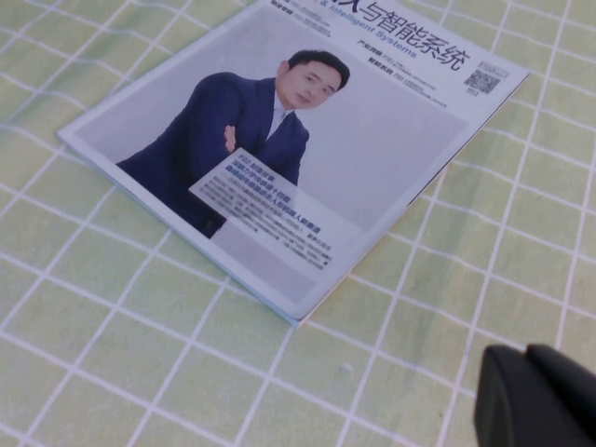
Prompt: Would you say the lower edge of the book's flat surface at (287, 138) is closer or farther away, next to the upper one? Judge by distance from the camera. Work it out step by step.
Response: Normal (right, down, forward): (0.09, -0.54, -0.84)
Result: closer

